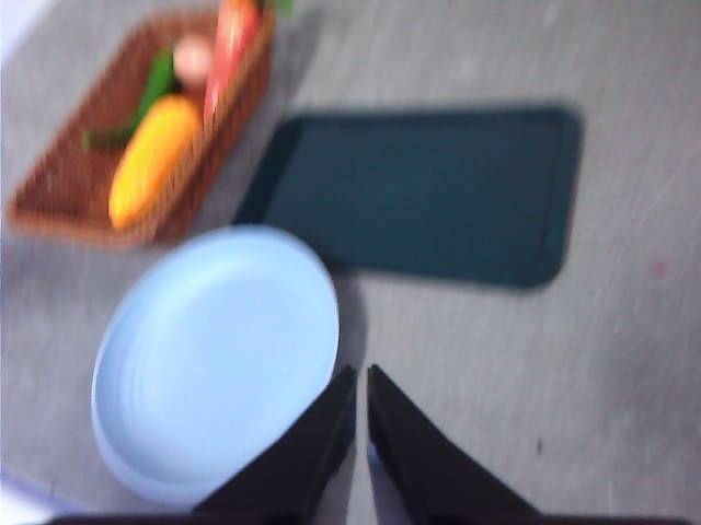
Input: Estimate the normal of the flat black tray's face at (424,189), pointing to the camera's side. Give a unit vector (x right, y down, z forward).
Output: x=-0.35, y=-0.46, z=-0.82
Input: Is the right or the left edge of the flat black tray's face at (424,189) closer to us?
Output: the right edge
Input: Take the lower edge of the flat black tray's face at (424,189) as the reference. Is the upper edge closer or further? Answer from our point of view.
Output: further
